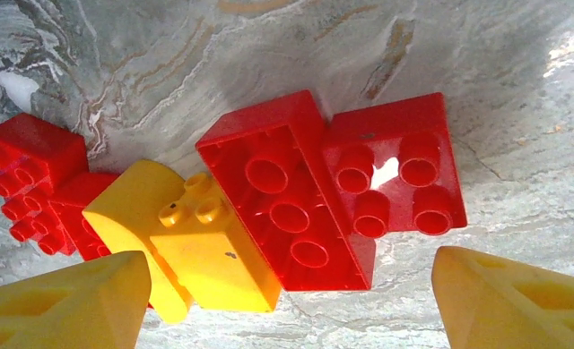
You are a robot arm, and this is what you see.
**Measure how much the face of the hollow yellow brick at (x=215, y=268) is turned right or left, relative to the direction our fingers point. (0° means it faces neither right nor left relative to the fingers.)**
Left by 18°.

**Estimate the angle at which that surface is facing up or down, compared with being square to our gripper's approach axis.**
Down by 7°.

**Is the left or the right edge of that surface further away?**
Left.

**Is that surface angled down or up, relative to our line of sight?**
Down.

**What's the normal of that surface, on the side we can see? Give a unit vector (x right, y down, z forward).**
x=-0.30, y=0.60, z=-0.75

